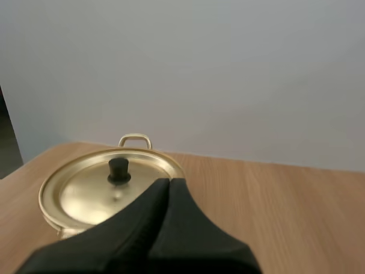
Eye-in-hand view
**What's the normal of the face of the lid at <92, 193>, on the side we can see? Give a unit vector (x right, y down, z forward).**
(0.00, -0.91, -0.42)

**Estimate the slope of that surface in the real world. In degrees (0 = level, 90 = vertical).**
2 degrees

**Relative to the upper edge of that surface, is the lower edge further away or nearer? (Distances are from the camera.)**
Nearer

